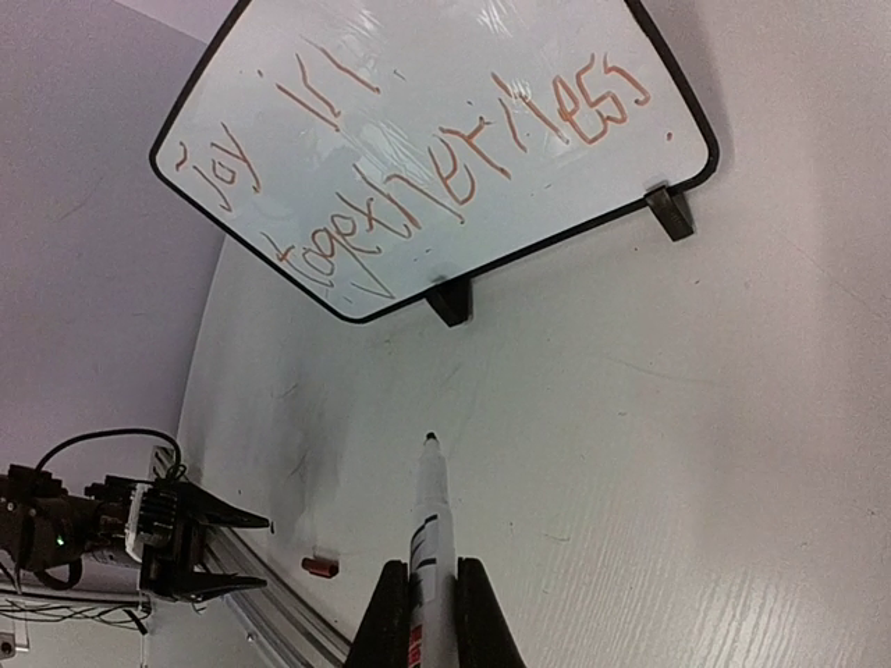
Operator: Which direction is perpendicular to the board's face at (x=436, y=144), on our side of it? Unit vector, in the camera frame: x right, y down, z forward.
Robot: (-0.20, 0.81, -0.55)
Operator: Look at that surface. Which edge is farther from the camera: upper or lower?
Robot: lower
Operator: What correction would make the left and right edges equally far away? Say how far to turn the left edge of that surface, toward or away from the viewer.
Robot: turn it toward the viewer by 15 deg
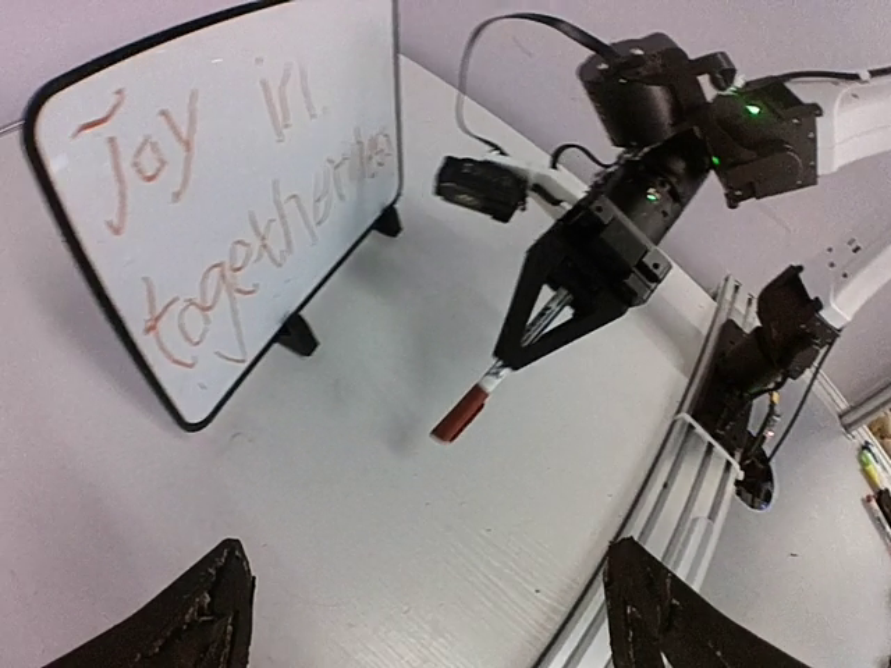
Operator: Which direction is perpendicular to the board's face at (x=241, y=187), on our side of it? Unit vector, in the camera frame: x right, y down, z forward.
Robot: (0.92, 0.31, -0.24)
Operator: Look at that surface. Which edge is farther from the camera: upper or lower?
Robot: lower
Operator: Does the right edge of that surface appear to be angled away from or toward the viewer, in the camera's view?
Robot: away
